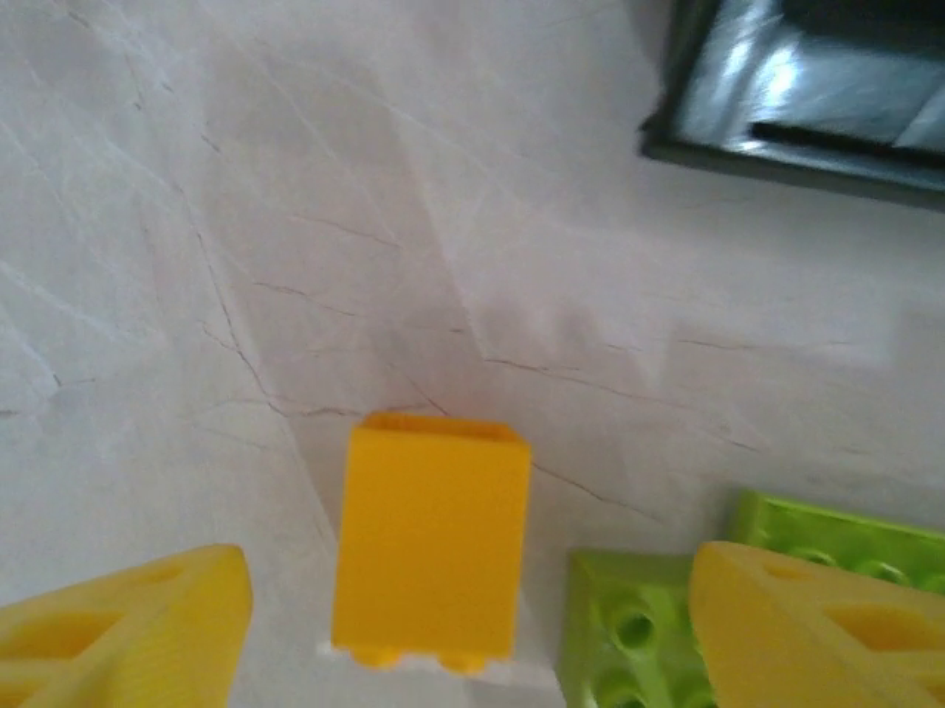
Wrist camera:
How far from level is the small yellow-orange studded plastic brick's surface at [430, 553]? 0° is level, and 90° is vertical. 2 degrees
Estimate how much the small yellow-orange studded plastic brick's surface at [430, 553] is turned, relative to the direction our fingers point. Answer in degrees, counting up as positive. 28
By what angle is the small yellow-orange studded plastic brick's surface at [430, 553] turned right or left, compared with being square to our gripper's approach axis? 3 degrees right
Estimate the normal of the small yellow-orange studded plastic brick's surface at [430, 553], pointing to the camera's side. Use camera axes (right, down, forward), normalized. (0.06, -0.04, -1.00)
